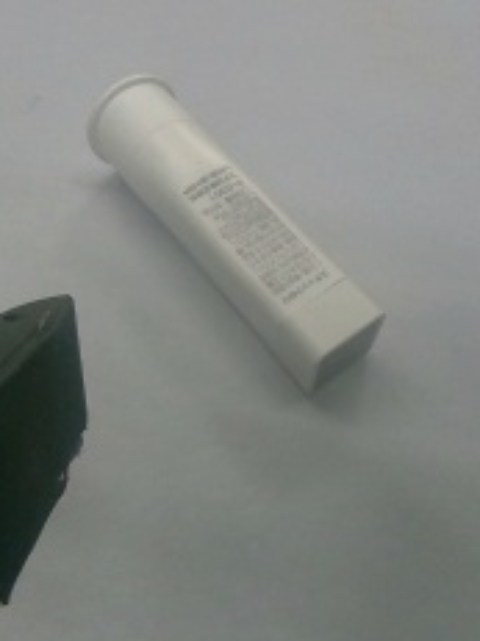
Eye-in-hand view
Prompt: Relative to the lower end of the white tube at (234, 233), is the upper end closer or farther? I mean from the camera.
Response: farther

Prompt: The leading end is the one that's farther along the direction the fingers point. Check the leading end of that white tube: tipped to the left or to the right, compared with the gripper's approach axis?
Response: left

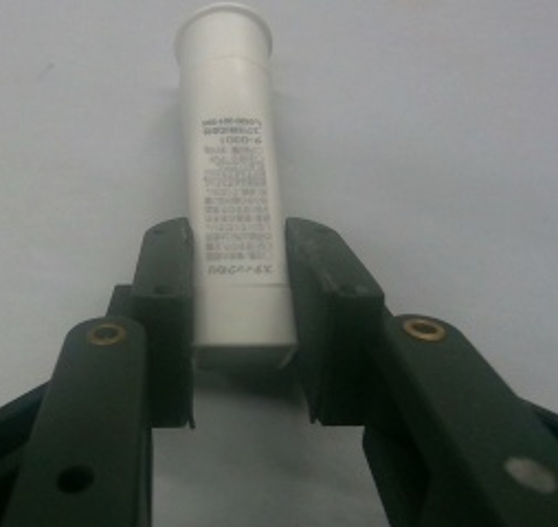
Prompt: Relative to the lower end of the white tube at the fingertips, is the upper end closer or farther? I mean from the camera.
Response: farther

